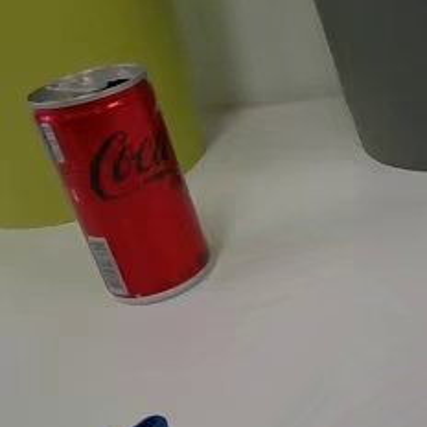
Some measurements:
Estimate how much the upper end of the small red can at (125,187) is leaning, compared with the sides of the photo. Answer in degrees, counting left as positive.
20
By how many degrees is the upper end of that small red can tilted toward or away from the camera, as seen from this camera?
20° toward.
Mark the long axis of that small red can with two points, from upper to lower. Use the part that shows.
(83,72) and (166,296)
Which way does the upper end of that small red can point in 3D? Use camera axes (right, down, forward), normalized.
(-0.27, -0.88, -0.40)
